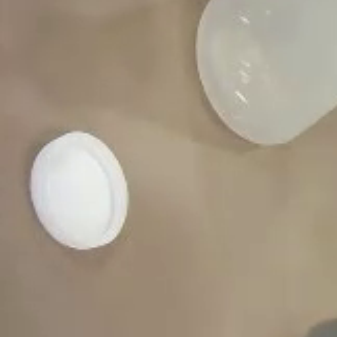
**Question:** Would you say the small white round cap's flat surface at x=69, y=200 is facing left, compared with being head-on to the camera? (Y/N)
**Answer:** N

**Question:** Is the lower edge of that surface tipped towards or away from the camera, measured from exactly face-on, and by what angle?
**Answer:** Towards by 11 degrees

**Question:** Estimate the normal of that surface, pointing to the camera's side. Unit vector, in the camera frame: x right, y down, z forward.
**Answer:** x=0.68, y=-0.19, z=-0.71

